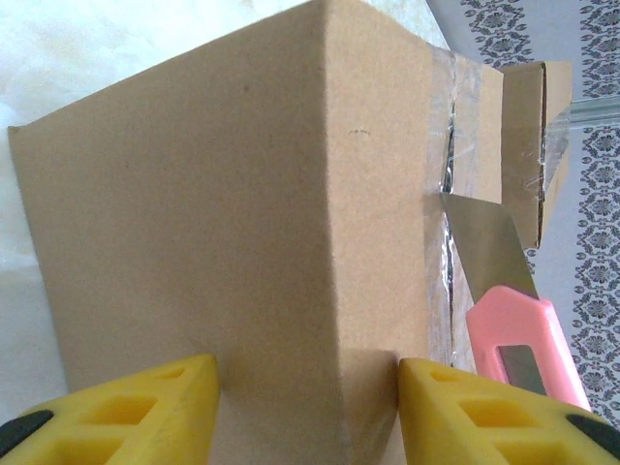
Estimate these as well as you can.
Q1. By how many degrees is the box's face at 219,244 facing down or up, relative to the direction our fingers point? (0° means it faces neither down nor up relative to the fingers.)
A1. 12 degrees up

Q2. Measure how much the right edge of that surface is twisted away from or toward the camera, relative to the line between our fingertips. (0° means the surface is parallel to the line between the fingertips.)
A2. 37 degrees toward

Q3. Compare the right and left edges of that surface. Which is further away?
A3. left

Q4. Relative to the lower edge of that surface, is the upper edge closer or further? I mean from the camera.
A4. closer

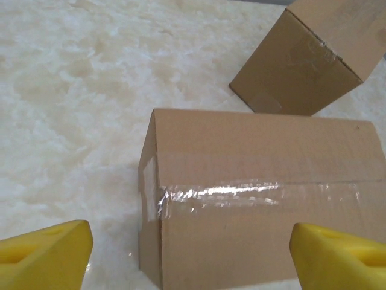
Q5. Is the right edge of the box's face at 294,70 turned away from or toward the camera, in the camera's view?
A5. toward

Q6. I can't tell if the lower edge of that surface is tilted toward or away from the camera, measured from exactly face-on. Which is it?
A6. away

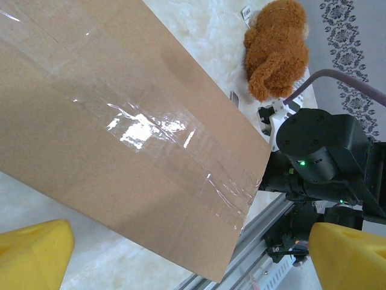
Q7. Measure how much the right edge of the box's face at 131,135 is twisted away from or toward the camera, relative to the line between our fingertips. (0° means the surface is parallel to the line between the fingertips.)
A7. 37 degrees away

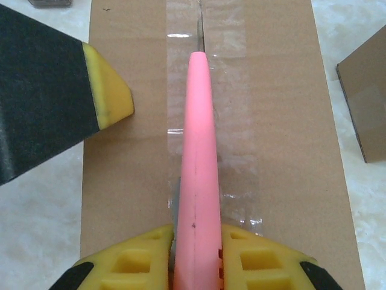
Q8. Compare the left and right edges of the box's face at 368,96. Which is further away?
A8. left

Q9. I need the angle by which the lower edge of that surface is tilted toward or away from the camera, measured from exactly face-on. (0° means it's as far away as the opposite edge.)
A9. 8 degrees away

